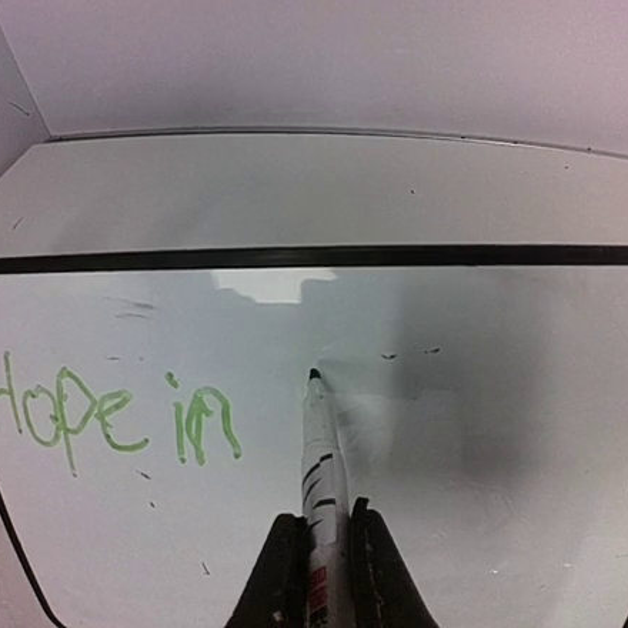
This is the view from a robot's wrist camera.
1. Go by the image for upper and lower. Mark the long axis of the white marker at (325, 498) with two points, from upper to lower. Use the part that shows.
(315, 368) and (335, 627)
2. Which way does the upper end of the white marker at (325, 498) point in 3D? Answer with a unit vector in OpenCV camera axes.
x=-0.02, y=-0.27, z=0.96
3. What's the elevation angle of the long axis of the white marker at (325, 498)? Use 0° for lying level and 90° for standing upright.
34°
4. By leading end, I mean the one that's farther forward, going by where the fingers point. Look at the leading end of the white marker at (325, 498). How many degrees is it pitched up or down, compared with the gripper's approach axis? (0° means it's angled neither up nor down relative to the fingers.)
14° down
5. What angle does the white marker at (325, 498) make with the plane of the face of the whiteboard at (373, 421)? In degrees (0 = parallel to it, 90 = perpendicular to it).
81°
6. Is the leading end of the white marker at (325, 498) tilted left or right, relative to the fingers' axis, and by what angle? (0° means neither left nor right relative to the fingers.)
3° left
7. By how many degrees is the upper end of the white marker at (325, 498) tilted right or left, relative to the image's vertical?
4° left
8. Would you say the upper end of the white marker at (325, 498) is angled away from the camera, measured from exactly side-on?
yes
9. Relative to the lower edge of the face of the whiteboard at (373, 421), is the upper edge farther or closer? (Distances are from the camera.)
closer
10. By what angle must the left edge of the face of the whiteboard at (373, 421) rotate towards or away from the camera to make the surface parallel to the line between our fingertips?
turn it 6° towards the camera
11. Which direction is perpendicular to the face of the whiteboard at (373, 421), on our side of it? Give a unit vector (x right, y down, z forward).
x=-0.13, y=0.27, z=-0.95
